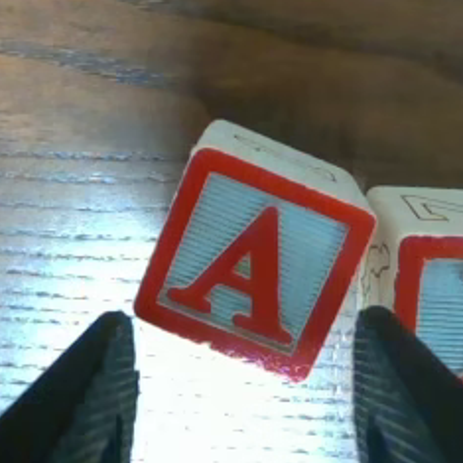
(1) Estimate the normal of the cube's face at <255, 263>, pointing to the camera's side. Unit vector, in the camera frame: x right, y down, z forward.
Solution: [-0.04, 0.27, -0.96]
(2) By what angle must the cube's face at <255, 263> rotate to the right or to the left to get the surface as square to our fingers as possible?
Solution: Turn it right by 2°.
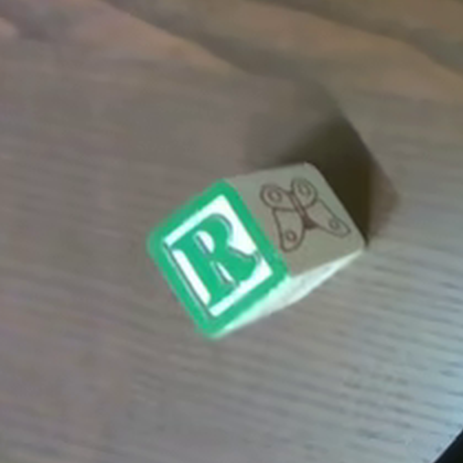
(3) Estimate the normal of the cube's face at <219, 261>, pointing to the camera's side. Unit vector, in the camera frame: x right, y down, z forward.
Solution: [-0.67, 0.18, -0.72]
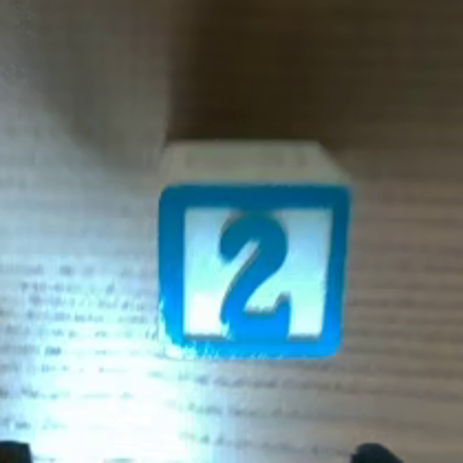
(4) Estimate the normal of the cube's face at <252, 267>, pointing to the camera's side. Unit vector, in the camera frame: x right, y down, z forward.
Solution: [0.07, 0.33, -0.94]
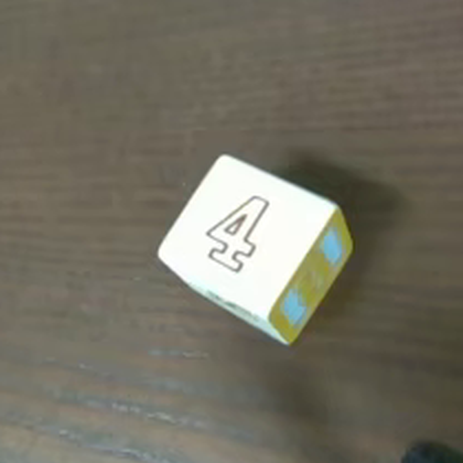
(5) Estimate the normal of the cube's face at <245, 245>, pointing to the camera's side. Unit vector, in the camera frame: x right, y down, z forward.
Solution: [-0.23, -0.30, -0.93]
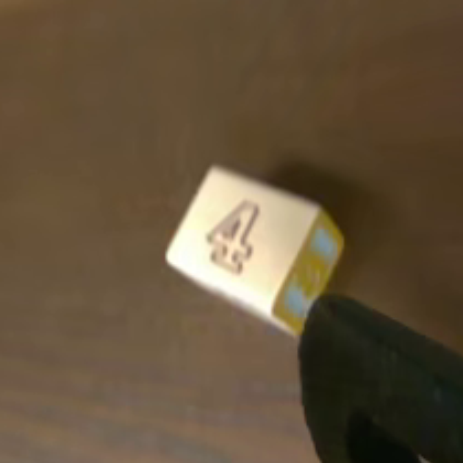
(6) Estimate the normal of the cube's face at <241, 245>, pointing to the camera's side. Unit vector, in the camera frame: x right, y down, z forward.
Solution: [-0.27, -0.25, -0.93]
